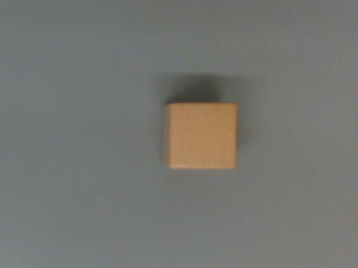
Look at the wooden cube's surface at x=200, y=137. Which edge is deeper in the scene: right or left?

right

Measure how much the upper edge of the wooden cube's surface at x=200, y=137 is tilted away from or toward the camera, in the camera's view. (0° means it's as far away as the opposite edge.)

3° toward

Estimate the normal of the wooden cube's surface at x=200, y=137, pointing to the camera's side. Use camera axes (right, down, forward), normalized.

[0.15, 0.04, -0.99]

